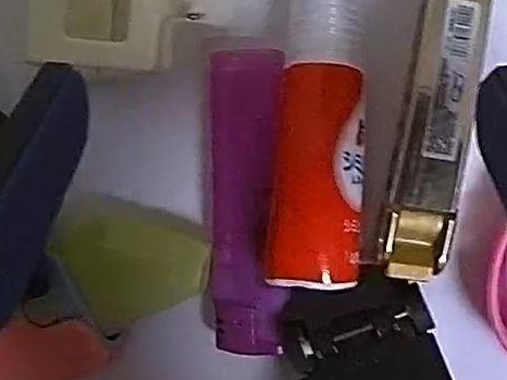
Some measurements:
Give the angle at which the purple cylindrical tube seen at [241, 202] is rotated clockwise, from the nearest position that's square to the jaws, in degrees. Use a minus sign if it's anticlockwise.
0

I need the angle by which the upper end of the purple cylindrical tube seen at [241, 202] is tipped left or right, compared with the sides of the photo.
0°

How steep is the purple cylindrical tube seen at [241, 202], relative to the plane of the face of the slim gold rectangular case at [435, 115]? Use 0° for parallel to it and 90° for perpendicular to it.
0°

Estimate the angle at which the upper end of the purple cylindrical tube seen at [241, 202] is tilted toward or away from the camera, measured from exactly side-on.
6° toward

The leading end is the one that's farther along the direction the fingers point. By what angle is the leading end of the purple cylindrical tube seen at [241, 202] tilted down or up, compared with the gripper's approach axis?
55° up

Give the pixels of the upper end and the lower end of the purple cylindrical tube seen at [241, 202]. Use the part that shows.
[242, 45] and [240, 356]

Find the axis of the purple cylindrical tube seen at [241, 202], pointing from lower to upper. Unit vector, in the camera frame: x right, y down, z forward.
(0.01, -1.00, -0.08)

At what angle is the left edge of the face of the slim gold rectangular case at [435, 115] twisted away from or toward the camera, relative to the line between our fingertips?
8° away

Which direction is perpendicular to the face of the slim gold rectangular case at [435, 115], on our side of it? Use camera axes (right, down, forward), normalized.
(-0.17, 0.07, -0.98)

